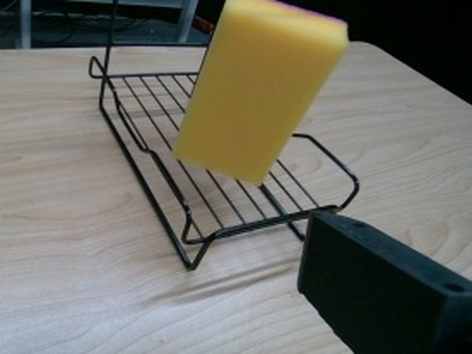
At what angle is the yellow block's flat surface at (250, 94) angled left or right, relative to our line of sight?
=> 0°.
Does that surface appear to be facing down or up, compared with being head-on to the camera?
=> Down.
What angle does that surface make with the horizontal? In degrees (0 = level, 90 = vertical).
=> 88°.
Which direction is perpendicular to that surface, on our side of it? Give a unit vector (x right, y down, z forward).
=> (-0.04, 0.62, -0.79)
